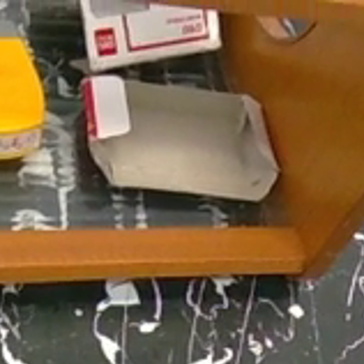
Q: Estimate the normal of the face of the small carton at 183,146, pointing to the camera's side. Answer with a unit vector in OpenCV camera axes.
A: (0.32, -0.50, -0.81)
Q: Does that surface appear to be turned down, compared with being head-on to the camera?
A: no
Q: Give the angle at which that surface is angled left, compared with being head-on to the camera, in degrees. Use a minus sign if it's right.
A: -23
